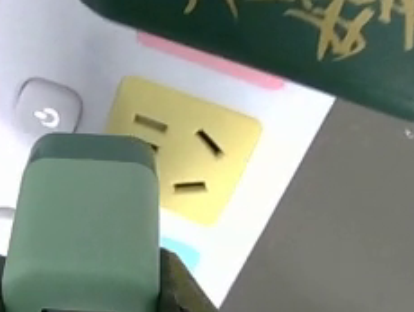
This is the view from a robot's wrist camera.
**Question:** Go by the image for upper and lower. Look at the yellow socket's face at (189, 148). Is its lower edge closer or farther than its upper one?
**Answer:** Farther.

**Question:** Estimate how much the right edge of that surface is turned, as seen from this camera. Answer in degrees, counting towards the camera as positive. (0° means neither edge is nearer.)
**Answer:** 7

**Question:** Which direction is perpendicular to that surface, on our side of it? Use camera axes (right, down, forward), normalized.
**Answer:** x=-0.09, y=0.56, z=-0.82

